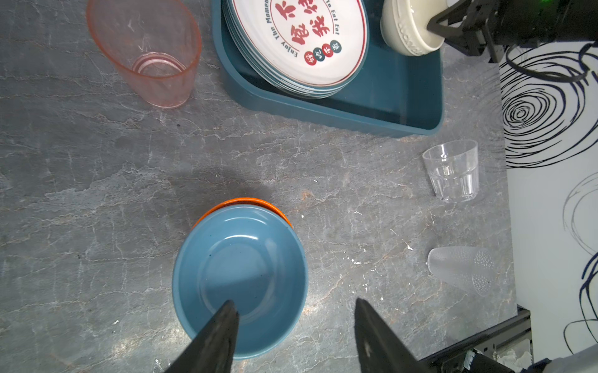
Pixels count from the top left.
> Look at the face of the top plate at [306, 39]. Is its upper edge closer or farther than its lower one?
farther
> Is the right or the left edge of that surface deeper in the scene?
right
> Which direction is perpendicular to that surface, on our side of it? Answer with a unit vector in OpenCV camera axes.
(0.40, -0.11, -0.91)
